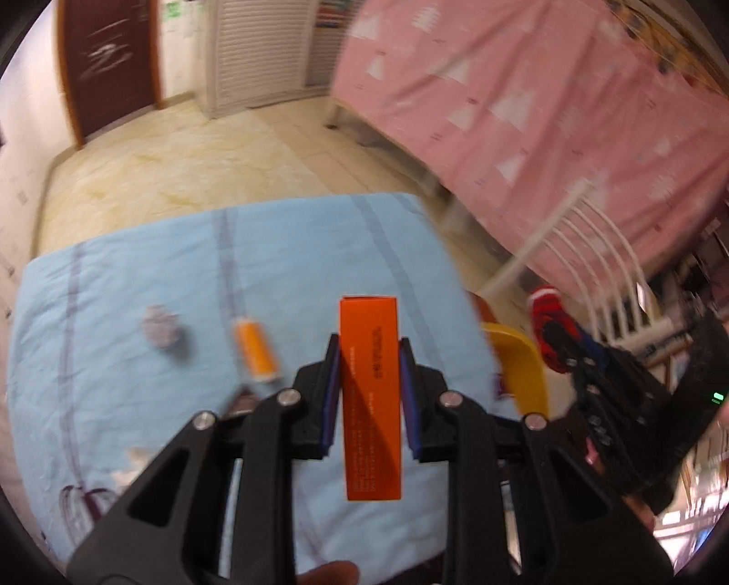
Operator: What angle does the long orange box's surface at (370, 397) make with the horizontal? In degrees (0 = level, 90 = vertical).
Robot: 22°
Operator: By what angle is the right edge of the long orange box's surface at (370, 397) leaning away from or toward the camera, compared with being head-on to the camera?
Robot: 0°
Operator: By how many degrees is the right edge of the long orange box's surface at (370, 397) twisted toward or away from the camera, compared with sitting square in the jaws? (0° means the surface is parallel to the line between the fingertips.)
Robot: toward by 1°
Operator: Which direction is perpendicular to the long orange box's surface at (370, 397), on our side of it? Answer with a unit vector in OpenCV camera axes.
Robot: x=-0.01, y=-0.22, z=-0.98
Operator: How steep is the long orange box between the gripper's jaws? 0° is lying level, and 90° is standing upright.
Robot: 16°
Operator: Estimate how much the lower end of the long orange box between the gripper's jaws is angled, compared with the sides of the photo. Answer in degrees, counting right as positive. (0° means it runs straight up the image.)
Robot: 2
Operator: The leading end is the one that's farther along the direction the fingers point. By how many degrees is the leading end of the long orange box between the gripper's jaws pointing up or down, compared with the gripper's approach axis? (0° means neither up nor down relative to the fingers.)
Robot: up by 60°
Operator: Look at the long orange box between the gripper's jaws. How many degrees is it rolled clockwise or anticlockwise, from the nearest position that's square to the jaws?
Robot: anticlockwise by 2°
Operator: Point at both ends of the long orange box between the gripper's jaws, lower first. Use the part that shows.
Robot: (375, 501) and (368, 295)
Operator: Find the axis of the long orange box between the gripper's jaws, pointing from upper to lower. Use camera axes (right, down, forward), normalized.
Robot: x=0.03, y=0.98, z=-0.22
